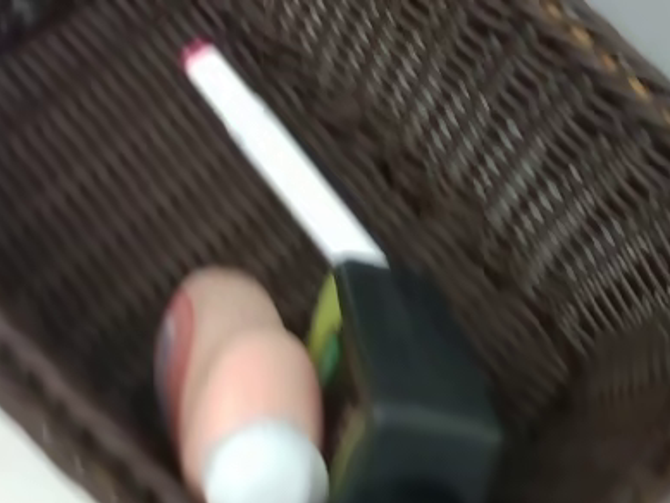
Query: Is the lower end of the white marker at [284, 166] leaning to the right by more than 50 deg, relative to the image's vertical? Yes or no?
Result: No.
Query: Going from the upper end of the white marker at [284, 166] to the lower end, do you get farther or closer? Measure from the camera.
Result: Closer.
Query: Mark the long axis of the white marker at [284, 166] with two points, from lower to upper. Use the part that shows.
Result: [370, 275] and [189, 46]
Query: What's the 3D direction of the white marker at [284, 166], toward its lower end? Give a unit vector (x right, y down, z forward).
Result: [0.54, 0.69, -0.48]
